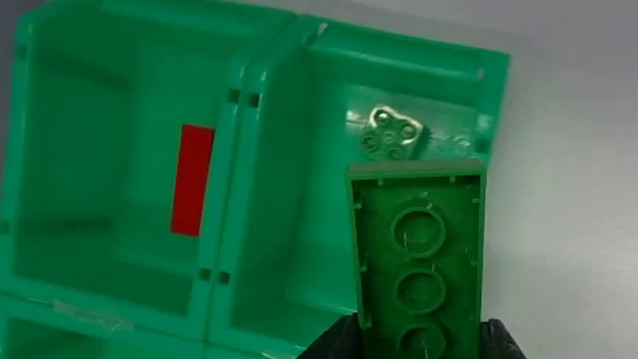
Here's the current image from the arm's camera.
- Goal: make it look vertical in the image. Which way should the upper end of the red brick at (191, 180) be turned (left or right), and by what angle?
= Turn it left by 7 deg.
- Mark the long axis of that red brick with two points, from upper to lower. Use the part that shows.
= (198, 125) and (184, 234)
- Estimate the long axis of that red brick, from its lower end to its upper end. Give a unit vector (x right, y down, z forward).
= (0.17, -0.99, 0.02)
